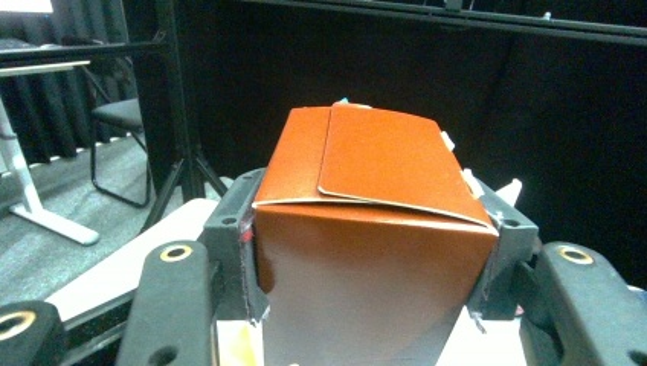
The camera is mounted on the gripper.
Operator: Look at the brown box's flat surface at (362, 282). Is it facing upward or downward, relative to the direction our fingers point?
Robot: down
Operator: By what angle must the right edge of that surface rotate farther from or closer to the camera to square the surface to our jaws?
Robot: turn it farther from the camera by 3 degrees
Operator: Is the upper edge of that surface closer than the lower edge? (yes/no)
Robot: yes
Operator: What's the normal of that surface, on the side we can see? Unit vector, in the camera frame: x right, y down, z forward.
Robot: (-0.05, 0.48, -0.88)
